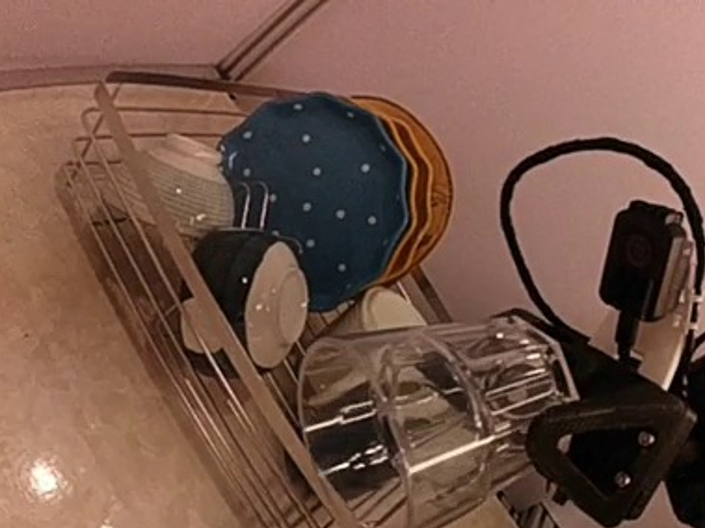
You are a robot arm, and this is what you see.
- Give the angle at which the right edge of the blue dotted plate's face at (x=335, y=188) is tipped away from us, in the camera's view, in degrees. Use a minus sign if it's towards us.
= -20
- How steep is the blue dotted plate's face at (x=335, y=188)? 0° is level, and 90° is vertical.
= 76 degrees
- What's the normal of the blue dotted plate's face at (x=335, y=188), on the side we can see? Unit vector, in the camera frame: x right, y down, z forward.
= [-0.31, -0.02, -0.95]
